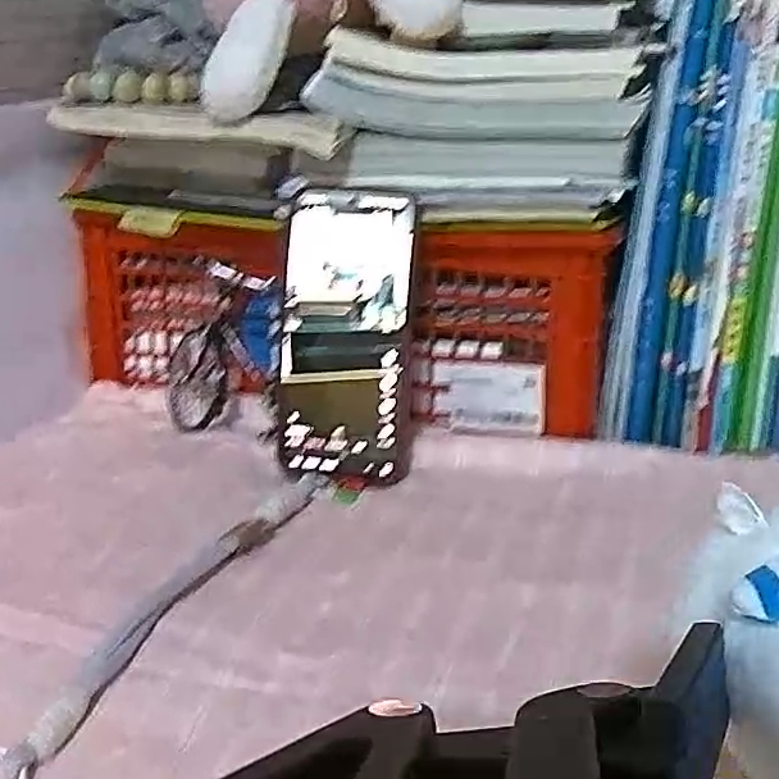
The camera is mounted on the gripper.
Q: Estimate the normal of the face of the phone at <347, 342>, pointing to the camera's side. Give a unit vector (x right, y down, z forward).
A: (-0.26, 0.10, -0.96)
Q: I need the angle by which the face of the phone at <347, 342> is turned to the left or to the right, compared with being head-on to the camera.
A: To the left by 18 degrees
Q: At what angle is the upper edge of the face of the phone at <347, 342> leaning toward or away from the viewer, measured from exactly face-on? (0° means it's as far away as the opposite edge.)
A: Toward the viewer by 3 degrees
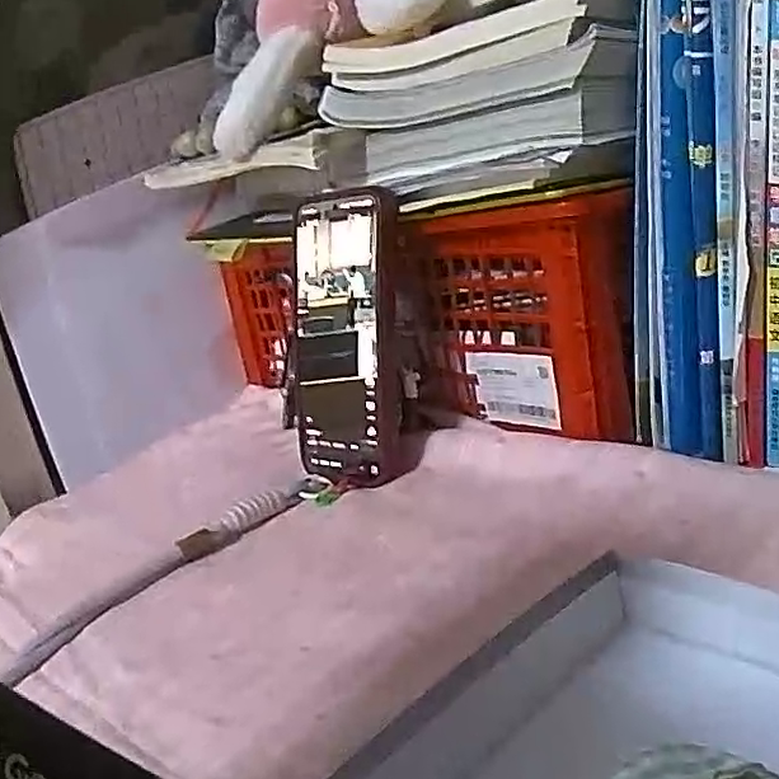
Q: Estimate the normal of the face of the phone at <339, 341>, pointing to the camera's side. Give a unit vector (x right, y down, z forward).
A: (-0.73, 0.15, -0.67)
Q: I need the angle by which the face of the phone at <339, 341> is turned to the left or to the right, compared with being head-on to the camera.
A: To the left by 50 degrees
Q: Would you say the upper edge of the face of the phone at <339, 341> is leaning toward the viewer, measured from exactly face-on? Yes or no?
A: Yes
